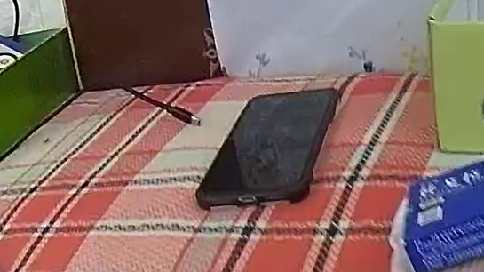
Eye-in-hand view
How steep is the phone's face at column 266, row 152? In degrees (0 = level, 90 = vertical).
0°
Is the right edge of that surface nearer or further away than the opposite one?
Nearer
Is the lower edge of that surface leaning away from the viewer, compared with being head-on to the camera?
No
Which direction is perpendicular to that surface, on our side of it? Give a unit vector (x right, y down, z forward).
(-0.23, -0.87, -0.44)
